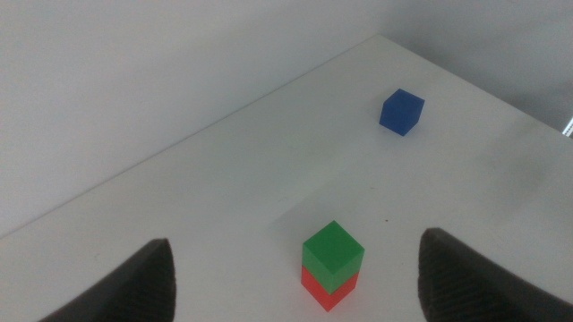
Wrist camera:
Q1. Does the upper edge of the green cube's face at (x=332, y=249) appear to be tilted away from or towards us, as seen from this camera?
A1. Away from us.

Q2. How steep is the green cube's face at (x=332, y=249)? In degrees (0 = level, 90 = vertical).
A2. 11 degrees.

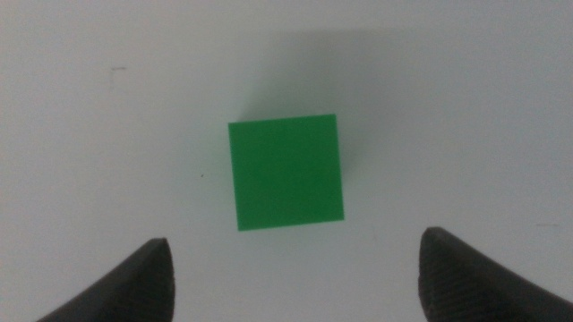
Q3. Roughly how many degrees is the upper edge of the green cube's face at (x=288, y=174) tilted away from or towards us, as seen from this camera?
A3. Towards us by 3 degrees.

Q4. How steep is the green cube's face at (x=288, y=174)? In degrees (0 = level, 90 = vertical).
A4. 1 degree.

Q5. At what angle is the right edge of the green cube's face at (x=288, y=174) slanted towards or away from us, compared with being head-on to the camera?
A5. Away from us by 5 degrees.

